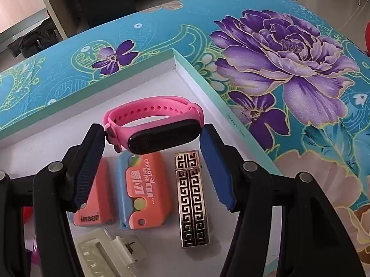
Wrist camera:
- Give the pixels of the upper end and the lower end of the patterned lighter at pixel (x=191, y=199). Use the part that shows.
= (x=186, y=151) and (x=194, y=247)
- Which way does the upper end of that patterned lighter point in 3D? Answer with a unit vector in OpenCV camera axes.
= (-0.11, -0.90, 0.42)
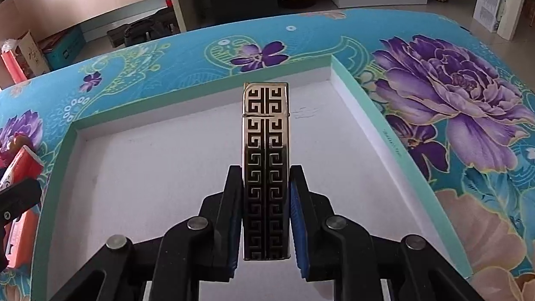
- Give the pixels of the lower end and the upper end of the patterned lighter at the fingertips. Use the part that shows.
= (x=269, y=259) and (x=262, y=82)
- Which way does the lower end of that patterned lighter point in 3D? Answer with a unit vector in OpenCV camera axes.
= (0.04, 0.99, -0.10)
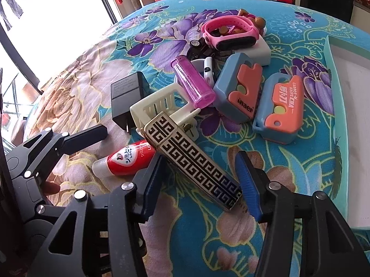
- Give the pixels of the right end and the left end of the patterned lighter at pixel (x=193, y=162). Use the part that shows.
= (x=237, y=201) and (x=151, y=119)
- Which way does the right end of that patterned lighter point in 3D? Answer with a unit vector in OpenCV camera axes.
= (0.71, 0.71, -0.05)
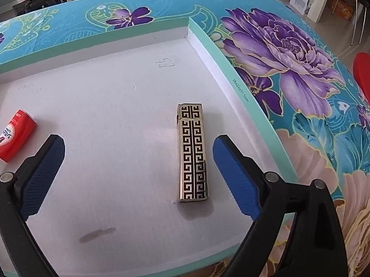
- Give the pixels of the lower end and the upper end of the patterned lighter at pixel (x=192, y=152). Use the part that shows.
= (x=194, y=201) and (x=188, y=103)
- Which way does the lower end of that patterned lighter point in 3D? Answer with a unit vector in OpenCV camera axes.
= (0.07, 0.92, -0.39)
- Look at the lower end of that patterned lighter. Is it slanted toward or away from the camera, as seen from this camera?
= toward
